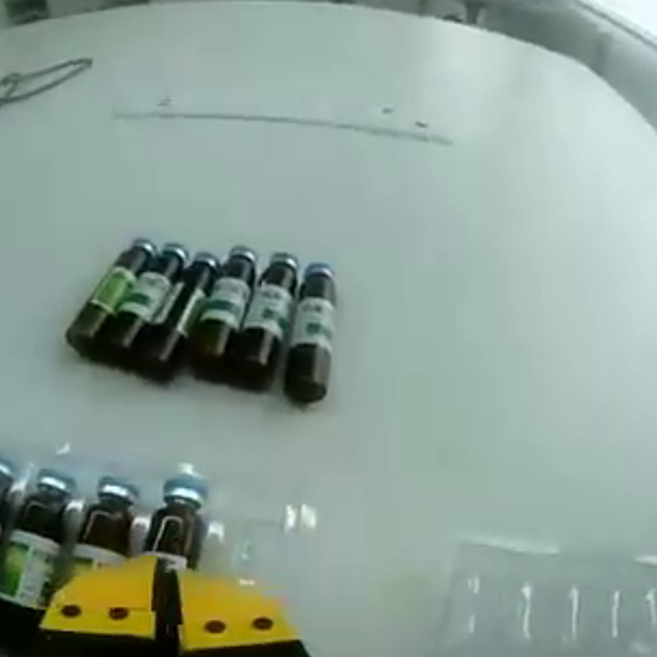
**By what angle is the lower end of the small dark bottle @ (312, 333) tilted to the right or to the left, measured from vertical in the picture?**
Left by 8 degrees.

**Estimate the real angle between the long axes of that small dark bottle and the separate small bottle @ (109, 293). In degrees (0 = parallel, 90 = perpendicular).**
8 degrees.

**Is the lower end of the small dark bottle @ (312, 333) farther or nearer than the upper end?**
Nearer.

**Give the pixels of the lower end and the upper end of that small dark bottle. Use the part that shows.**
(302, 403) and (321, 262)

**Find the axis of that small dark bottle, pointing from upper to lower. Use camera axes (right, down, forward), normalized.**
(-0.09, 0.78, -0.61)

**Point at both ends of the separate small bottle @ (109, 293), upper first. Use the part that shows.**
(147, 239) and (72, 348)

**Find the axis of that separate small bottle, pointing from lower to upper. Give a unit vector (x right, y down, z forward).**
(0.23, -0.75, 0.62)

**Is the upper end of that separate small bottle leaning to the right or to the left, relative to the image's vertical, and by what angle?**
Right by 34 degrees.

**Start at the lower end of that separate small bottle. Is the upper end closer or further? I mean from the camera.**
Further.

